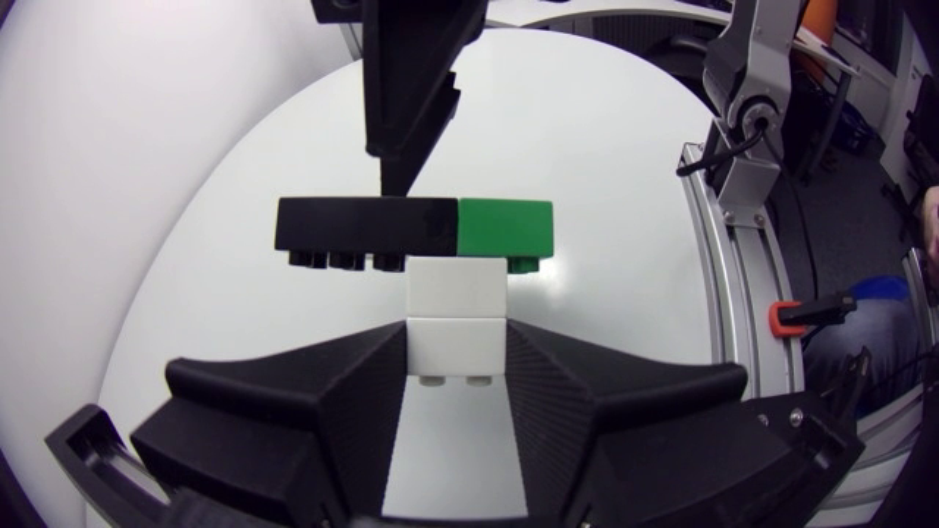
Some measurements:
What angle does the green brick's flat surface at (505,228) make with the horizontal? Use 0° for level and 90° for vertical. 29 degrees
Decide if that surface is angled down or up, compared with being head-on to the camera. Up
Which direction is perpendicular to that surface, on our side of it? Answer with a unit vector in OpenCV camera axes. x=0.06, y=-0.13, z=-0.99
